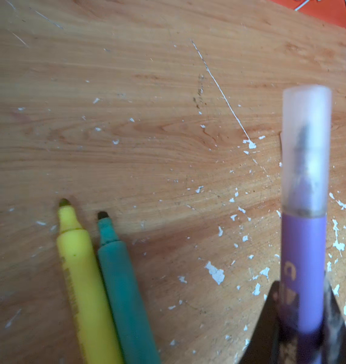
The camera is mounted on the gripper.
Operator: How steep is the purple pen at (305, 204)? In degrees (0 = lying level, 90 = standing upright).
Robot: 33 degrees
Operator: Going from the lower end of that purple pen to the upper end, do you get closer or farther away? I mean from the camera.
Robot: closer
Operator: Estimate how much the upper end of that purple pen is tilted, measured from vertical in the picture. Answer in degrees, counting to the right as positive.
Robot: 0
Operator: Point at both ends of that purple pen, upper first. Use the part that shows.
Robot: (306, 85) and (304, 343)
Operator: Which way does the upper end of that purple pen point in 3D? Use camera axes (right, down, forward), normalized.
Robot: (-0.05, -0.99, -0.10)
